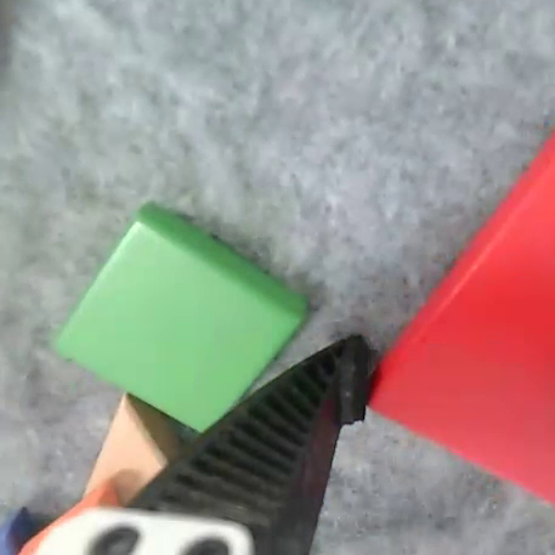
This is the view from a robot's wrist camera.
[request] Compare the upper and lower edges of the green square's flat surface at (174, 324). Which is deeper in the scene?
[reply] The lower edge.
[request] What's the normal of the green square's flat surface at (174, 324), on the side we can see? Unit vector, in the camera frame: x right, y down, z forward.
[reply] x=-0.18, y=0.44, z=-0.88
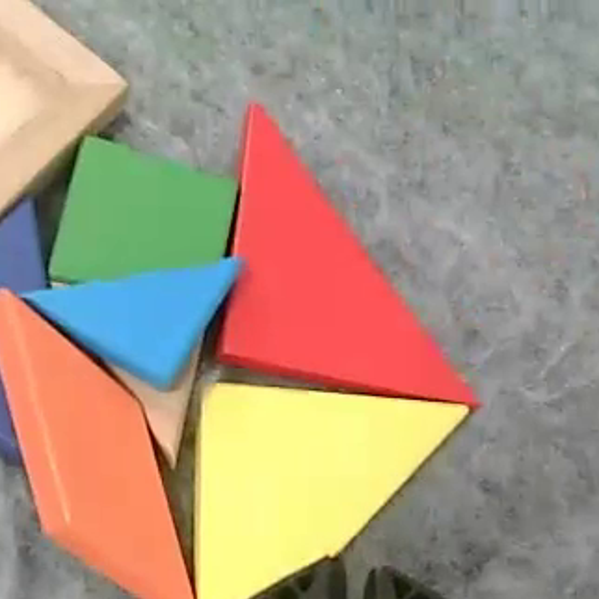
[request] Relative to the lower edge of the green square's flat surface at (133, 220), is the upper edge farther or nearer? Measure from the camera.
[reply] Farther.
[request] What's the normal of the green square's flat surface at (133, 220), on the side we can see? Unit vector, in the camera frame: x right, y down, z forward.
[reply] x=0.27, y=-0.36, z=-0.89
